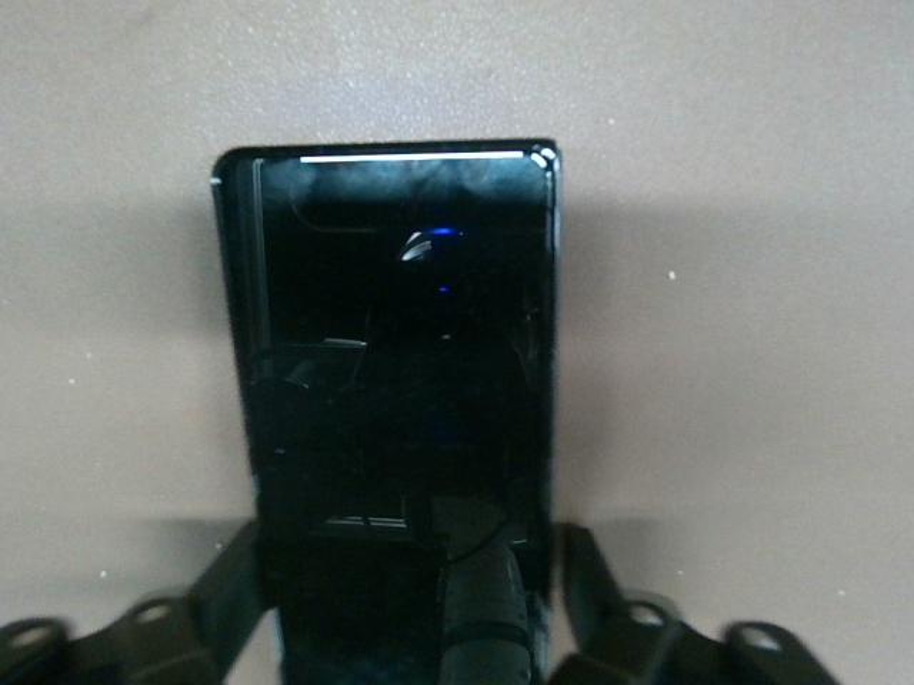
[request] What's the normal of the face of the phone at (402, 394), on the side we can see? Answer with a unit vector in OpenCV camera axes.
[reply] x=-0.01, y=0.25, z=-0.97
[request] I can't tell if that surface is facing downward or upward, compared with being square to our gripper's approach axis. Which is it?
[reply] down
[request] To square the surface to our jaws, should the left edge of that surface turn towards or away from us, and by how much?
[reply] turn it 1° towards us
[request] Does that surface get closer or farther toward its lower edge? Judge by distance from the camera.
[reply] farther
